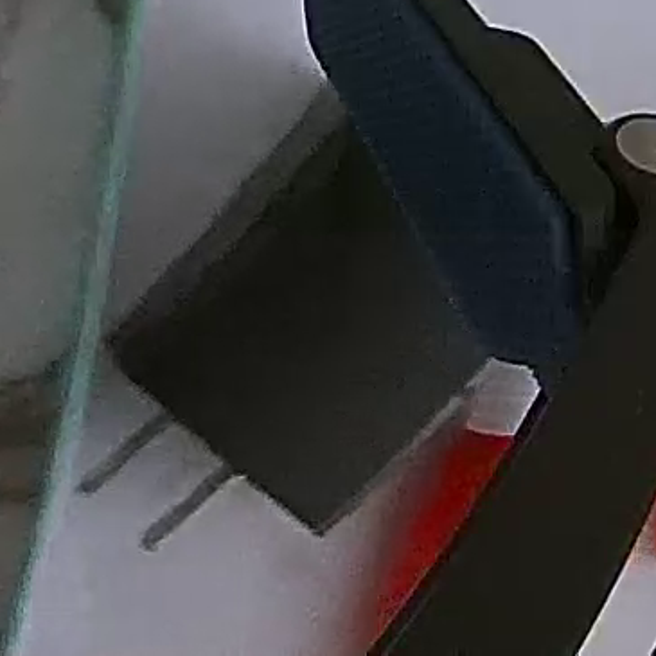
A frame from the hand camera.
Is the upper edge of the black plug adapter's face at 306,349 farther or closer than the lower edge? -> closer
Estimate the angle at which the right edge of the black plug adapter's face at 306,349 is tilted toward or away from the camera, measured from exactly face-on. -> 14 deg away
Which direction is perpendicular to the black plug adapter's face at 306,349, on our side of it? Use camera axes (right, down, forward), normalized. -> x=0.26, y=0.17, z=-0.95
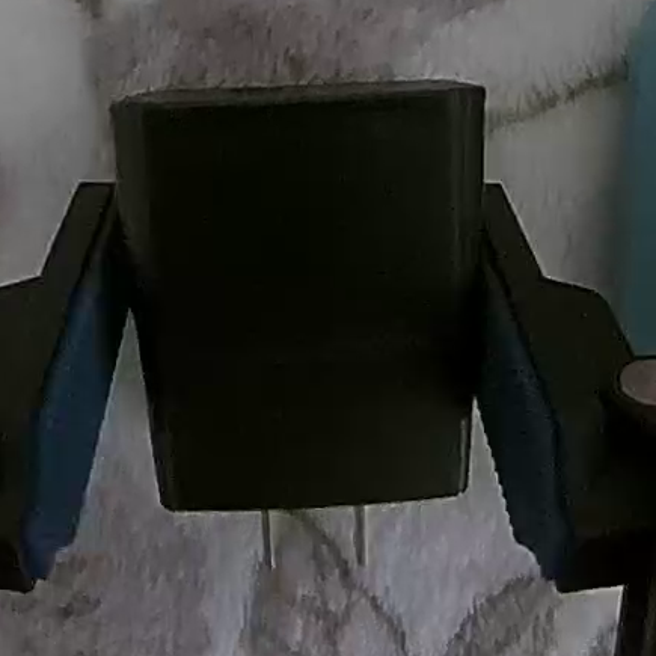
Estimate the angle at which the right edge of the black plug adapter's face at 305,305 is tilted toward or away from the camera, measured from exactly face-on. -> 0 deg
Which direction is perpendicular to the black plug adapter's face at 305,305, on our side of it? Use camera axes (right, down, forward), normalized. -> x=0.03, y=0.42, z=-0.91
